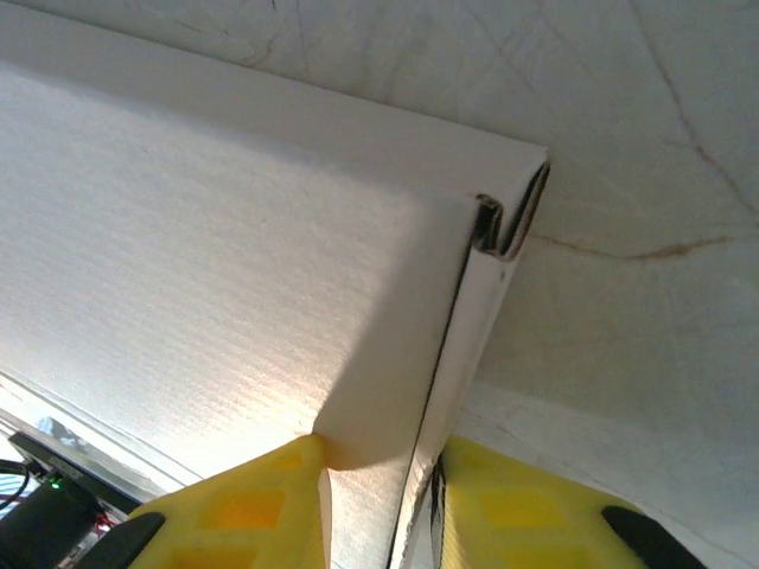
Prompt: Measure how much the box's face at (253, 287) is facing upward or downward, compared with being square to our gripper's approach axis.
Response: 7 deg down

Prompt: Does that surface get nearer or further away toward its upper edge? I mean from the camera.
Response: nearer

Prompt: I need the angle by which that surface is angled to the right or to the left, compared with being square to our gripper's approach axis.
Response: 25 deg left

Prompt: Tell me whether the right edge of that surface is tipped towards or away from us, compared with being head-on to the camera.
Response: towards

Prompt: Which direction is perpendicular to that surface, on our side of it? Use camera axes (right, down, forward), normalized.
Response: (-0.42, 0.50, -0.76)

